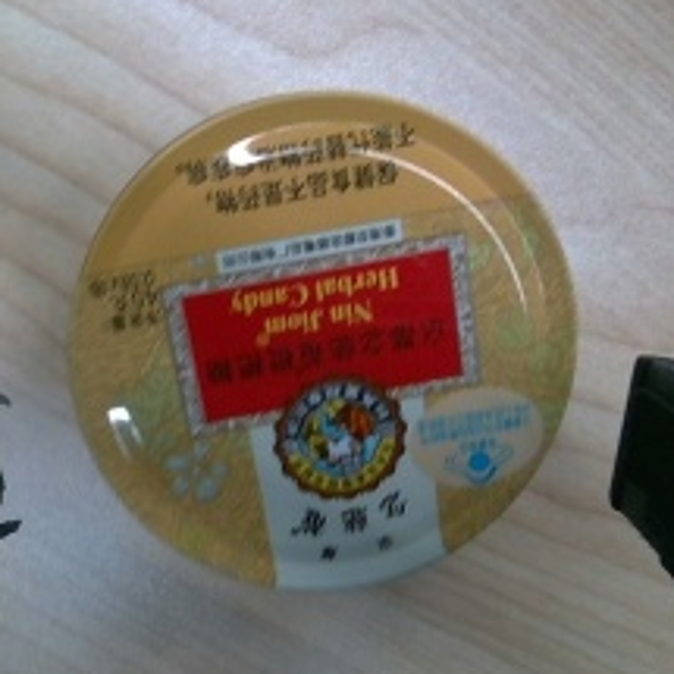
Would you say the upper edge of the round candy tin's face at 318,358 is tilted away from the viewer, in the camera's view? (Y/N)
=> N
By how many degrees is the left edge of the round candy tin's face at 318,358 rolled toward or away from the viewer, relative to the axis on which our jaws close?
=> 2 degrees toward
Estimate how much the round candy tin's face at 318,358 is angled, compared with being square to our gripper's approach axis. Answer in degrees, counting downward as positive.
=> -6
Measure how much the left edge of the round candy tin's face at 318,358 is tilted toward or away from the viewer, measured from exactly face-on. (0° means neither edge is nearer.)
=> 8 degrees toward
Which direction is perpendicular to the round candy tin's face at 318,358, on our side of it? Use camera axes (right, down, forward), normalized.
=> x=0.17, y=0.19, z=-0.97
